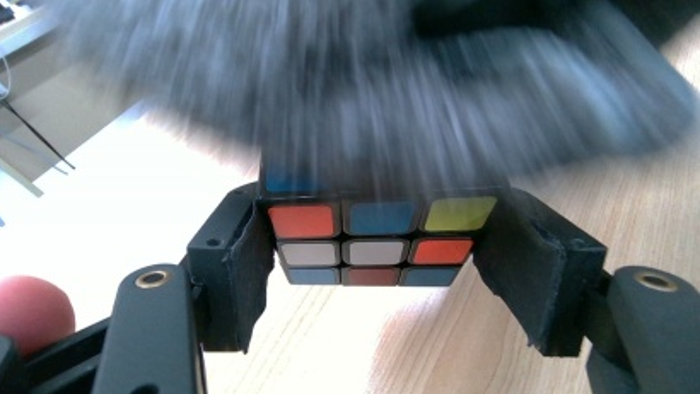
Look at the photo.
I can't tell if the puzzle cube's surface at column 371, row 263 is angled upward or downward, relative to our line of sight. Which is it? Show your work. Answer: Normal (right, down, forward): (0.05, 0.60, -0.80)
Result: down
